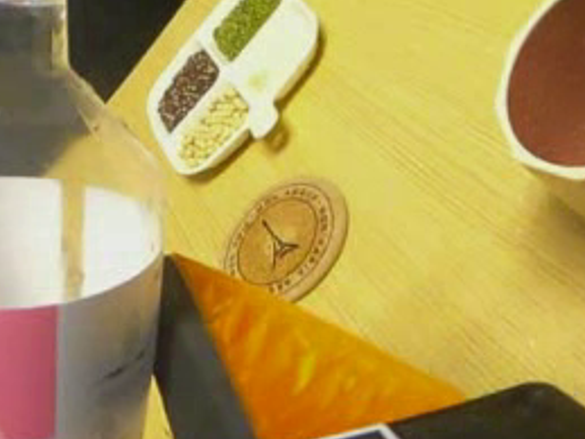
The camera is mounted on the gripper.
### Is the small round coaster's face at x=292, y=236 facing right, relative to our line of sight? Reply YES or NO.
NO

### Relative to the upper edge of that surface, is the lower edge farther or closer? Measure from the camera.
Closer

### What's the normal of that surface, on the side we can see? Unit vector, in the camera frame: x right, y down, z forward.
x=-0.56, y=-0.41, z=-0.72

